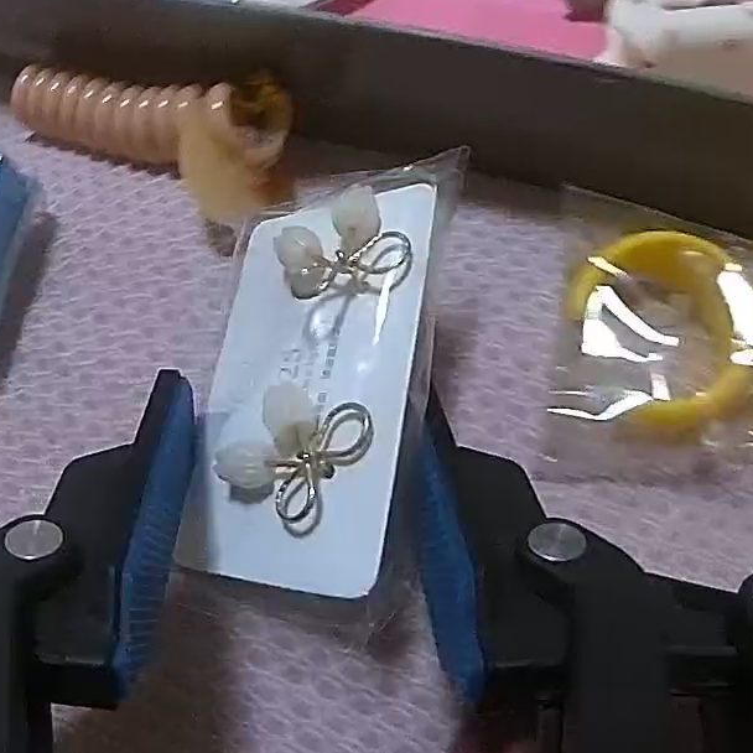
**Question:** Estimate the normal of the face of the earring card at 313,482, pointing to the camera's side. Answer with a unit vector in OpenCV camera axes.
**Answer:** [-0.33, -0.30, -0.89]

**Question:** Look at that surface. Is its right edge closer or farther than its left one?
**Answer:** Closer

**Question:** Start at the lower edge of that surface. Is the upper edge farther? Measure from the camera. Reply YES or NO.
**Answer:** YES

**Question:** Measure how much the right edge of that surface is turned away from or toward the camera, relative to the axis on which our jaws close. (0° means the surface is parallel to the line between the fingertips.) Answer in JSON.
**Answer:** {"direction": "toward", "degrees": 25}

